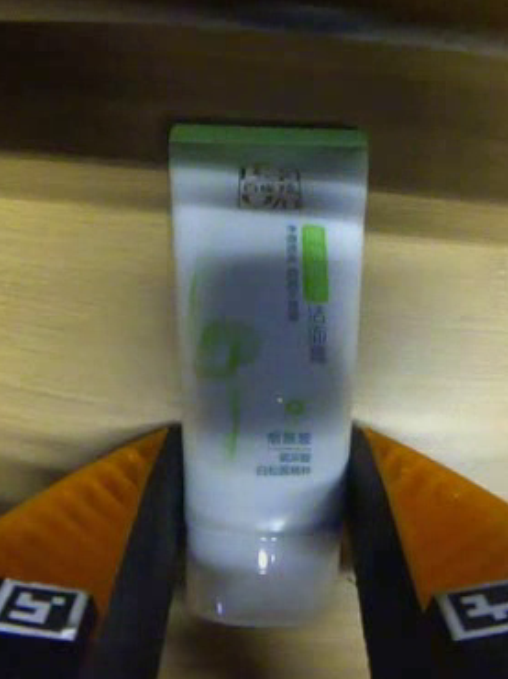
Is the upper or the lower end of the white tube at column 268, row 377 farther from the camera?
lower
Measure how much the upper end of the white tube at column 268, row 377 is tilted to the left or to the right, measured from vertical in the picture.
right by 1°
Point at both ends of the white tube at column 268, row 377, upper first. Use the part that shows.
column 271, row 126 and column 265, row 625
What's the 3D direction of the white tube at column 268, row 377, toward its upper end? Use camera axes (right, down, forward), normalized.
x=0.01, y=-1.00, z=-0.08
